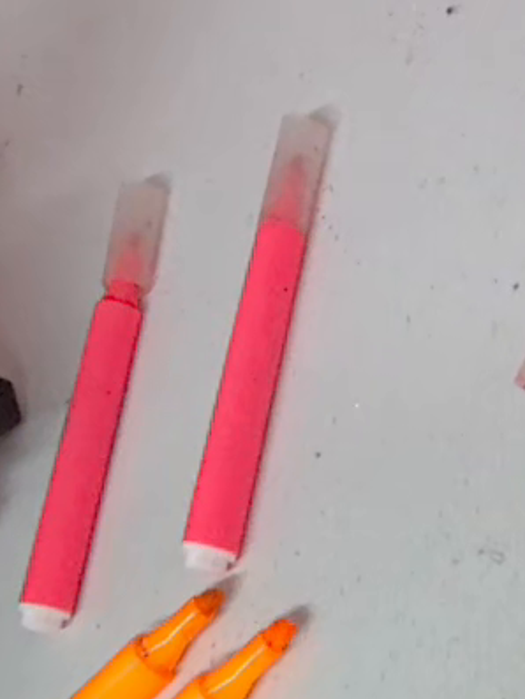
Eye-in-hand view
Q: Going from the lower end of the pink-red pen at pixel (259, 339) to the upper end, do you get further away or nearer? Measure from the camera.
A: Further away.
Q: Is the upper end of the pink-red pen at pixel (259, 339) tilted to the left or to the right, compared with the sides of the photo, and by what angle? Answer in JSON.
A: {"direction": "right", "degrees": 12}
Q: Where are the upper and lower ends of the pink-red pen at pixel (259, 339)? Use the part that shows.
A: (308, 113) and (208, 572)
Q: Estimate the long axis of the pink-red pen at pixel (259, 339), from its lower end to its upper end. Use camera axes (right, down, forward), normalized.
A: (0.21, -0.92, 0.34)
